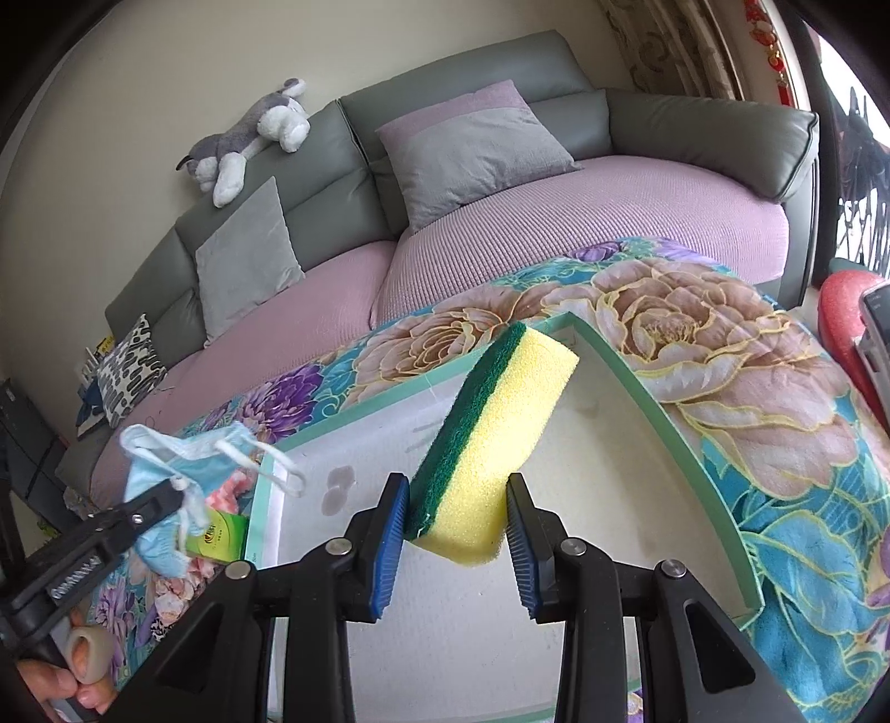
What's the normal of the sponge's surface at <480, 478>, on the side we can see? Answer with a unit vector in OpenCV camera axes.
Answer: (0.21, -0.24, -0.95)
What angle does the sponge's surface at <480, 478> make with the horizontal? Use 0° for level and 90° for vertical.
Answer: 50°
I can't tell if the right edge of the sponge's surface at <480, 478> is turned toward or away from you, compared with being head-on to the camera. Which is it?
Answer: away
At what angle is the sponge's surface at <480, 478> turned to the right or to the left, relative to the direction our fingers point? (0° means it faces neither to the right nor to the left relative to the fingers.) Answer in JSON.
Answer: {"direction": "right", "degrees": 14}
